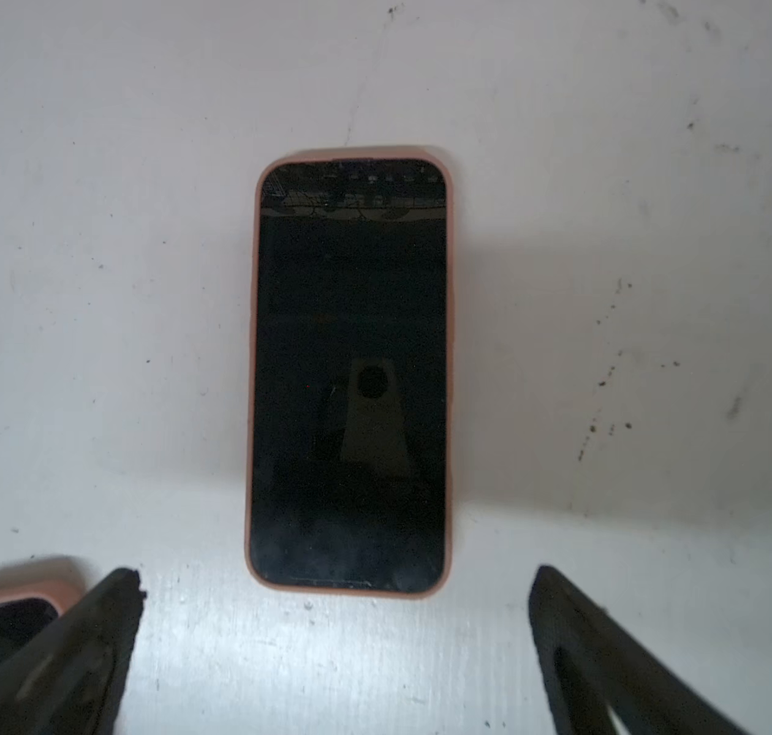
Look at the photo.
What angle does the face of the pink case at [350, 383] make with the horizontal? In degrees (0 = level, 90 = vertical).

1°

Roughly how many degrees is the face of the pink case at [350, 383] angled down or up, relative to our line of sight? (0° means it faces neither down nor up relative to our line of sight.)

1° up

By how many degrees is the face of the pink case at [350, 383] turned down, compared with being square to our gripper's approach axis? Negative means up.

-31

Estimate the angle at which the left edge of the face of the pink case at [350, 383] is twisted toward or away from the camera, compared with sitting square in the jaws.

5° away from the camera

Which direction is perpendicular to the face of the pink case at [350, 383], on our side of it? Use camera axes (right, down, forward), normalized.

(0.06, -0.05, -1.00)

